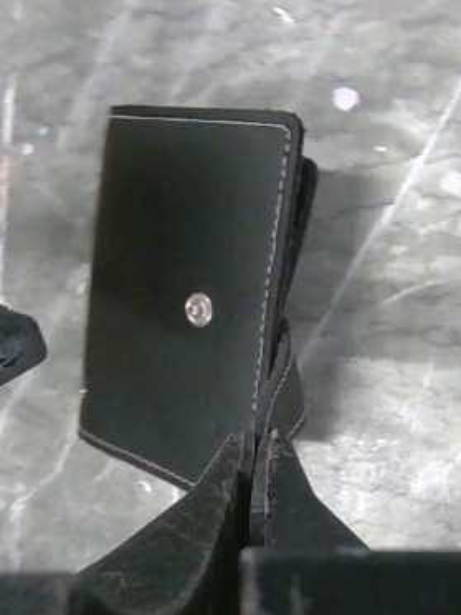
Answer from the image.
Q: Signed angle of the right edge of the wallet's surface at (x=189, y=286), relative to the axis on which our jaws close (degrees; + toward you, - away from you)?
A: 35
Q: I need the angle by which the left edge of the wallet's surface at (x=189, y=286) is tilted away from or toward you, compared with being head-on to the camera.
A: Away by 43 deg
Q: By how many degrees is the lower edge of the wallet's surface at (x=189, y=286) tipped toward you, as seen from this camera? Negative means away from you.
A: -4
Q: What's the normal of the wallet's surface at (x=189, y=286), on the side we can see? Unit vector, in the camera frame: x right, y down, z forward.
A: [-0.64, 0.08, -0.77]
